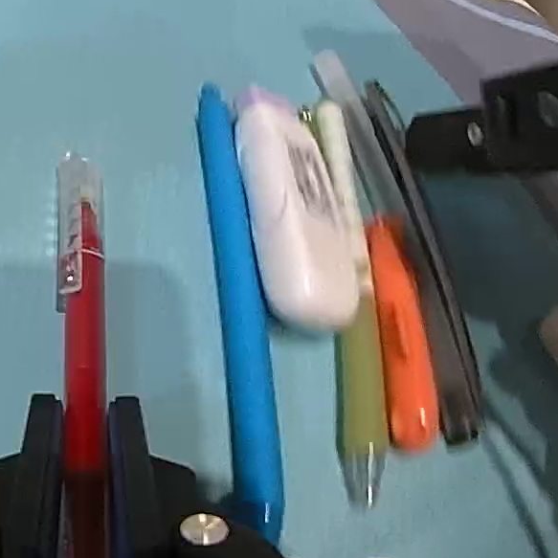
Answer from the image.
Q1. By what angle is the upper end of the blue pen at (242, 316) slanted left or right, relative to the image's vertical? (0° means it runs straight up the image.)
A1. Left by 7°

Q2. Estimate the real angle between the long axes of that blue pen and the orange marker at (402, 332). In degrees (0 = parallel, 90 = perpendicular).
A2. 6°

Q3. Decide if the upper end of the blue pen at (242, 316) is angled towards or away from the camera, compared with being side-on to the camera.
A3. Away

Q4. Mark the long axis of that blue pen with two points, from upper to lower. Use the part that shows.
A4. (206, 84) and (262, 548)

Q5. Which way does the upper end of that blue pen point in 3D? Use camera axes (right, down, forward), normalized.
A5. (-0.15, -0.88, 0.45)

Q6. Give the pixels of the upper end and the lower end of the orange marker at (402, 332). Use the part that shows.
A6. (377, 214) and (418, 451)

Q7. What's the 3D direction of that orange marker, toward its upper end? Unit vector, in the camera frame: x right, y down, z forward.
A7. (-0.08, -0.85, 0.53)

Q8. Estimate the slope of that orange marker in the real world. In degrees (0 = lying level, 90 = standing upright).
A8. 1°

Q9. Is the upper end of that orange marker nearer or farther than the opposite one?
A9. Farther

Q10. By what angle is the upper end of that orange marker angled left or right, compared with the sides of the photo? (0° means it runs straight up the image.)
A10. Left by 10°

